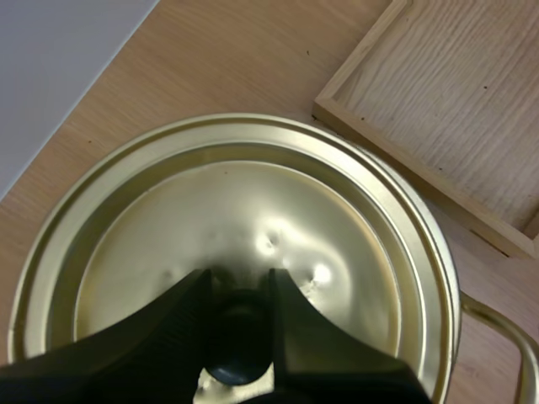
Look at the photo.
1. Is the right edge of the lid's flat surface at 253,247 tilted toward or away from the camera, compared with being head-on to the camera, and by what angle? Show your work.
Normal (right, down, forward): [0.00, -0.06, -1.00]
Result: Toward by 3°.
